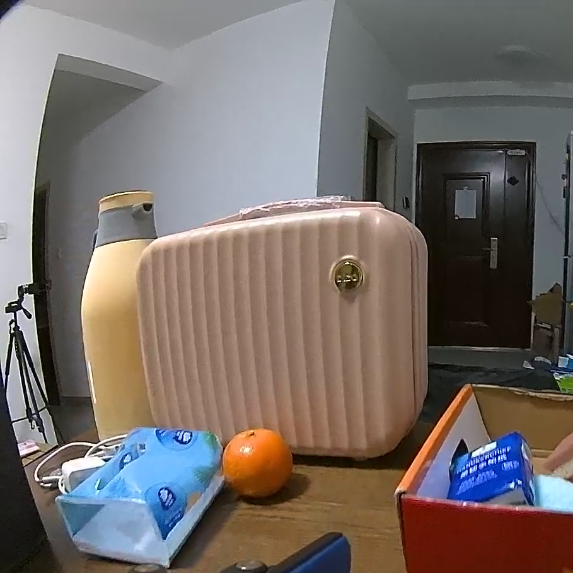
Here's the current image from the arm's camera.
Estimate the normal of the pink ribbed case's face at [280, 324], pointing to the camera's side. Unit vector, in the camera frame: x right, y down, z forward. x=-0.44, y=0.07, z=-0.90
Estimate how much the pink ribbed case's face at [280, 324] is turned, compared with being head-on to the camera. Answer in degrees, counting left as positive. 27
